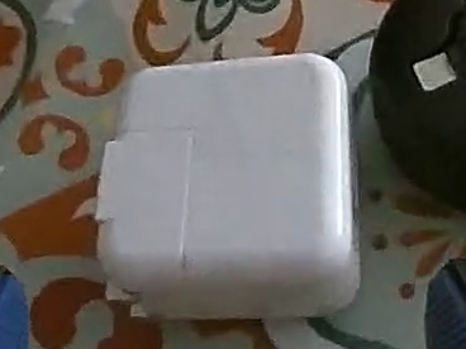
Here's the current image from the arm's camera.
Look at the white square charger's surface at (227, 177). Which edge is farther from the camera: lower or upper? upper
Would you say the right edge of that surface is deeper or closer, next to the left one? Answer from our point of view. closer
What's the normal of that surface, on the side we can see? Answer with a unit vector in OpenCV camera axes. [-0.22, -0.41, -0.88]
